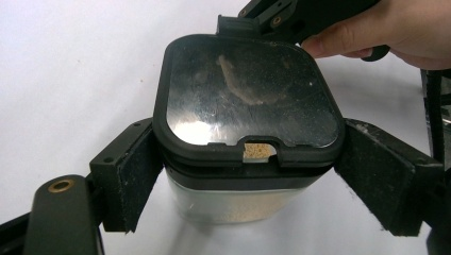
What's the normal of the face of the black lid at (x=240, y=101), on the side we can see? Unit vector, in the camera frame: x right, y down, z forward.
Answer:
[0.11, -0.52, -0.85]
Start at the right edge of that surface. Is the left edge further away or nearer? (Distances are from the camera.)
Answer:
Nearer
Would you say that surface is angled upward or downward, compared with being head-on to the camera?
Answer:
Upward
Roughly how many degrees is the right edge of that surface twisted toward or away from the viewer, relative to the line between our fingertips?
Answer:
6° away from the viewer
